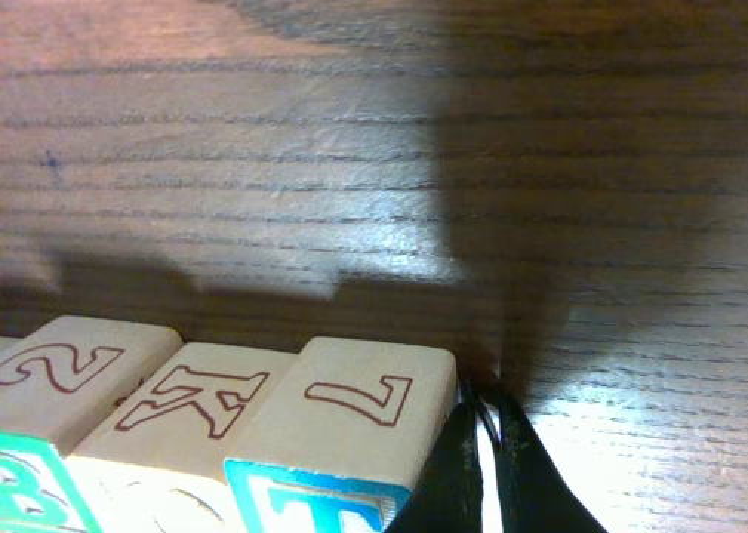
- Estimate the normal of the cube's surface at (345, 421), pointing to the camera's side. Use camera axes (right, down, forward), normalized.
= [-0.10, -0.84, -0.53]
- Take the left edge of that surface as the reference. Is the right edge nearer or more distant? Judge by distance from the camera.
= nearer
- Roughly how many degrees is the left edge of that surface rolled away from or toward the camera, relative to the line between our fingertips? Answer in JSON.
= {"direction": "none", "degrees": 0}
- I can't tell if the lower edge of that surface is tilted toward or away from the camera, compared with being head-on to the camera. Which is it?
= toward
